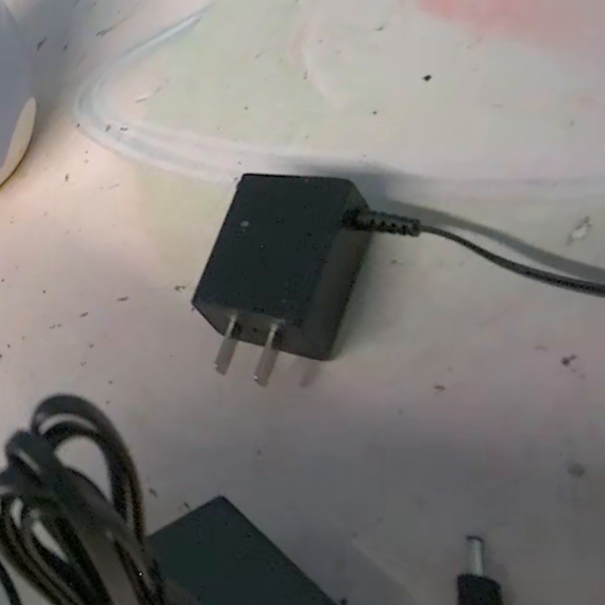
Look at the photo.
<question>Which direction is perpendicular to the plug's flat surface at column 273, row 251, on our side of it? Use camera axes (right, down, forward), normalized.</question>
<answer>x=-0.28, y=-0.45, z=-0.85</answer>
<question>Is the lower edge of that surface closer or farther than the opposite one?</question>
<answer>closer</answer>
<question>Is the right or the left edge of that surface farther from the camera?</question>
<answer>left</answer>
